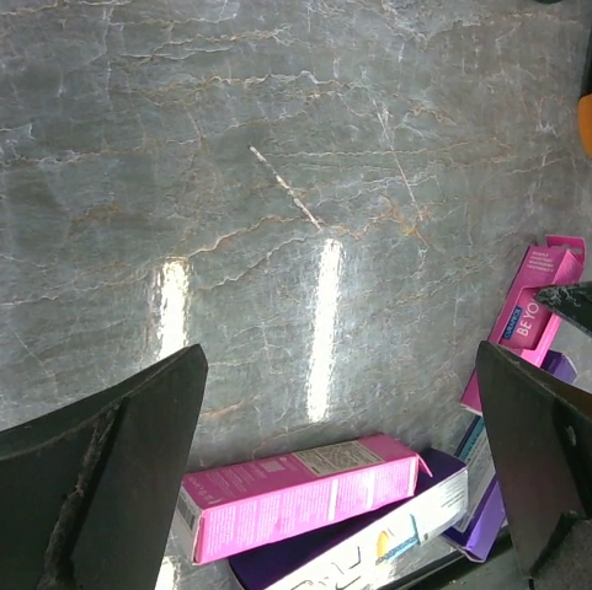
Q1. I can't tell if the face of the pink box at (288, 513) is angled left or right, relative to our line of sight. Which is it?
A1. Right.

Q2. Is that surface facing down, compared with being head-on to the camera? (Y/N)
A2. Y

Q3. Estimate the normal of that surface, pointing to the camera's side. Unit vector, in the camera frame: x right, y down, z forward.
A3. [0.52, 0.16, -0.84]

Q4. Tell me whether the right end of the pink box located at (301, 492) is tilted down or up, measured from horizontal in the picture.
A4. Up.

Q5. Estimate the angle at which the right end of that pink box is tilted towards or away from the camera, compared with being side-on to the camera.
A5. Away from the camera by 33°.

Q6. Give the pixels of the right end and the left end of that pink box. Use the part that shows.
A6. (419, 458) and (172, 528)

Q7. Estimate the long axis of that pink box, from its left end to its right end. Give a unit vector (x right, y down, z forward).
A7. [0.84, 0.01, 0.54]

